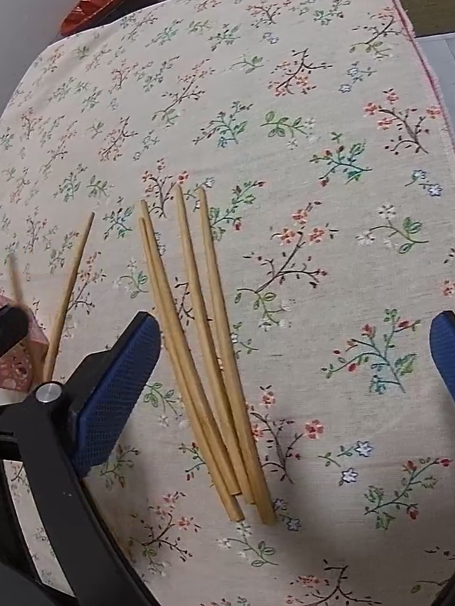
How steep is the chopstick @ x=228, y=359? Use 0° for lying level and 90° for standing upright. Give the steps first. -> Ends: upper x=201, y=187; lower x=269, y=524
Axis, lower to upper (right, down, forward): x=-0.16, y=-0.93, z=0.34
Up: x=-0.50, y=-0.21, z=-0.84
Result: 1 deg
